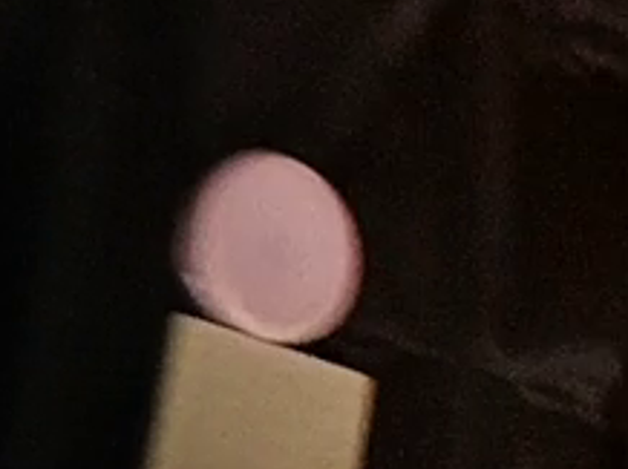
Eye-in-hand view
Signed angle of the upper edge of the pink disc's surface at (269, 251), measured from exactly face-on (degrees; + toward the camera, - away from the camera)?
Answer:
-14
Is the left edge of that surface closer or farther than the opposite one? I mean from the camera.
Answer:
closer
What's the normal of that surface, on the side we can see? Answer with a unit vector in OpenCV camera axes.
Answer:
(0.49, -0.23, -0.84)
